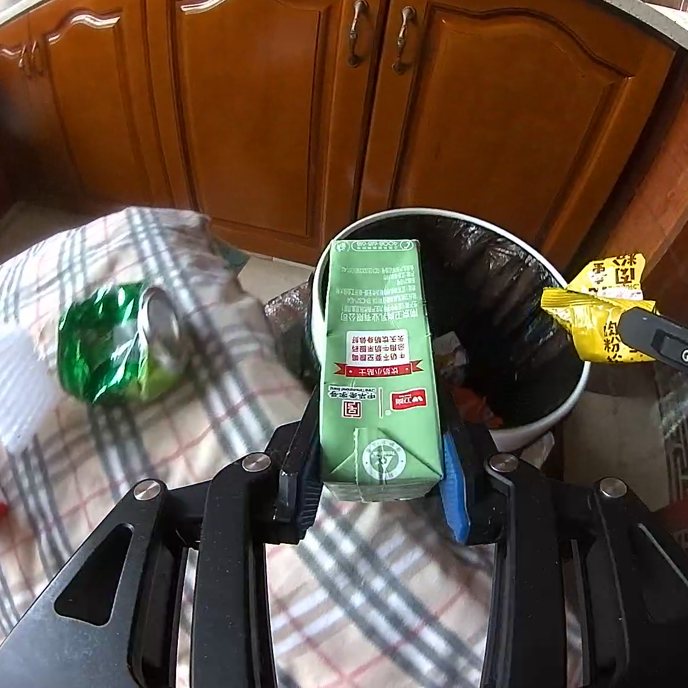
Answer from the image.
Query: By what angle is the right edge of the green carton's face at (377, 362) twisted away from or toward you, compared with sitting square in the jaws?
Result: Away by 2°
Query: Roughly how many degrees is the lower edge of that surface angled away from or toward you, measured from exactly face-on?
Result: Toward by 26°
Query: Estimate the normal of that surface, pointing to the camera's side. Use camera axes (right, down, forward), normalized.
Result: x=-0.02, y=-0.49, z=-0.87
